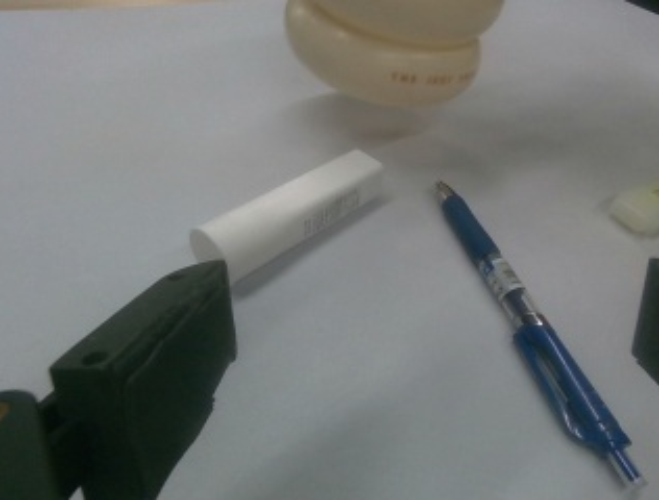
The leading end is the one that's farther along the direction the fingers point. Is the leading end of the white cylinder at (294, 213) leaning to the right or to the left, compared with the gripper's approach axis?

right

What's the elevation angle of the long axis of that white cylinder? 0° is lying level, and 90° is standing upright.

4°

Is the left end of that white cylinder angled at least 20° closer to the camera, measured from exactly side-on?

yes

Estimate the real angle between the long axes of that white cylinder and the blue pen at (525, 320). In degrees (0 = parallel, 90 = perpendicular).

58°

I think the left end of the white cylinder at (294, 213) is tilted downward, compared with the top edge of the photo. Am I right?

yes

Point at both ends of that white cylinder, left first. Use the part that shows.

(199, 262) and (383, 166)

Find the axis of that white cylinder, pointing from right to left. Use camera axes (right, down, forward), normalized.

[-0.70, 0.45, -0.56]

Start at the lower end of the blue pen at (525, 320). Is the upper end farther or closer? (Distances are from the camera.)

farther

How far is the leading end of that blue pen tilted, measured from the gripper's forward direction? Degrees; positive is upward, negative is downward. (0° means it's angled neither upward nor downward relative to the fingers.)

31

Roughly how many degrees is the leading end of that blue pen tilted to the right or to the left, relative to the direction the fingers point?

left by 21°

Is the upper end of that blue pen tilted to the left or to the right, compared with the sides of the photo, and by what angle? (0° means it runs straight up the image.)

left by 32°

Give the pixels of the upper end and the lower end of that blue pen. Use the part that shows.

(440, 182) and (628, 488)

